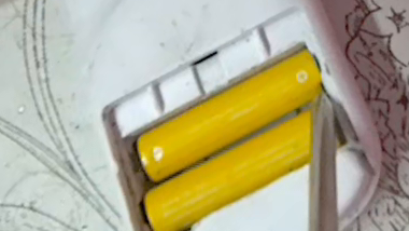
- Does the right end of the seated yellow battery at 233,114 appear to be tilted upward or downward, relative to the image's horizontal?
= Upward.
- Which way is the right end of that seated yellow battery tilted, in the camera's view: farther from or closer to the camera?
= Closer to the camera.
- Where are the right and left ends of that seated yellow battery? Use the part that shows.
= 320,69 and 141,162
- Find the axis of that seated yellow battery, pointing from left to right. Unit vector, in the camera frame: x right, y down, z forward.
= x=0.88, y=-0.41, z=-0.22
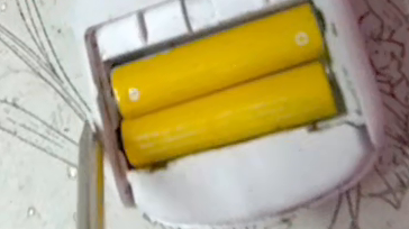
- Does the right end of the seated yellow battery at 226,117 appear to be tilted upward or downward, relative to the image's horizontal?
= Upward.
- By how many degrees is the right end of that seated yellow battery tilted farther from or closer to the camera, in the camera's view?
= 7° closer to the camera.
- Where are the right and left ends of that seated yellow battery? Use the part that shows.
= 333,83 and 123,150
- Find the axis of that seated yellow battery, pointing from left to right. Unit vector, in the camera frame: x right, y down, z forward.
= x=0.94, y=-0.29, z=-0.15
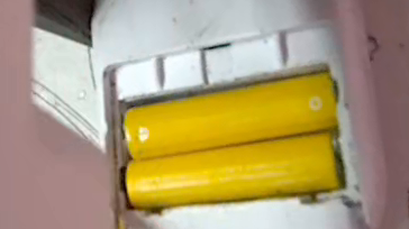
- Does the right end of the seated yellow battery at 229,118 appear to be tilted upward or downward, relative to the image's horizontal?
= Upward.
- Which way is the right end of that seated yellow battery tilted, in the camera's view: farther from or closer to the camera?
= Closer to the camera.
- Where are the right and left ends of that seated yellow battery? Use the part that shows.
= 337,99 and 124,136
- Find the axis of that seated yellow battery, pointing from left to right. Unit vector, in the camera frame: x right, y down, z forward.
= x=0.96, y=-0.16, z=-0.24
